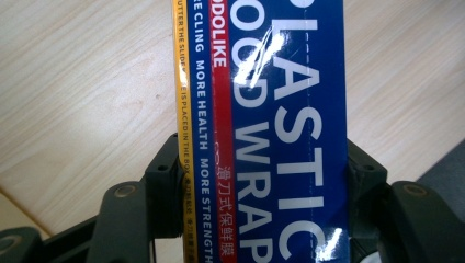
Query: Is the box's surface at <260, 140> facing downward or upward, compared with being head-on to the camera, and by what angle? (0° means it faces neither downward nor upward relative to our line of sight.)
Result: downward by 4°
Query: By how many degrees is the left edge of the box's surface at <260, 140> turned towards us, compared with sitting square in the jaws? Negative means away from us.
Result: 2
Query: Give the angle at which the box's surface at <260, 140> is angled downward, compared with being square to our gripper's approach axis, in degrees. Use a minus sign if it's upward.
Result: -16
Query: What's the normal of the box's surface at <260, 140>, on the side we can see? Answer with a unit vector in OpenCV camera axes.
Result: (0.04, 0.02, -1.00)
